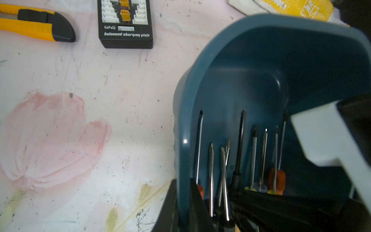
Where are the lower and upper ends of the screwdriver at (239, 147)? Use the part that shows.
(235, 189) and (243, 109)

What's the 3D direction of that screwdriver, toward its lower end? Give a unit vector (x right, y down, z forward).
[-0.12, 0.99, -0.01]

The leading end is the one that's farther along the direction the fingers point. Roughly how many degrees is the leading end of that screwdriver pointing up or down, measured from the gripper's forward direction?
61 degrees up.

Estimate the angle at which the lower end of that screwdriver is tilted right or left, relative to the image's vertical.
6 degrees left.

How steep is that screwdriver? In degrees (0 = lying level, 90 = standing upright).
9 degrees.

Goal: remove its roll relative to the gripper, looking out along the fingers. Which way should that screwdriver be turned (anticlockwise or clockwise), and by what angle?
Turn it 8 degrees anticlockwise.

